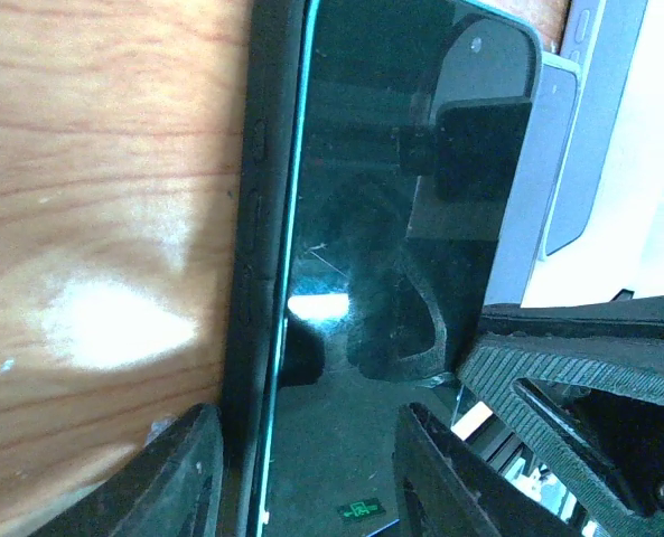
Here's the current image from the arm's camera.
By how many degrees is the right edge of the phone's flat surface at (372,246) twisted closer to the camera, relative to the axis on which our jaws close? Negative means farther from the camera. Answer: -35
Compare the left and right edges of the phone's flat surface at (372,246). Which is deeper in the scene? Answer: Right.
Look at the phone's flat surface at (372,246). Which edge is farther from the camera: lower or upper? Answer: Lower.
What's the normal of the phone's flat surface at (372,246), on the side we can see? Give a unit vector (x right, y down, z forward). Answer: x=0.61, y=0.30, z=-0.73
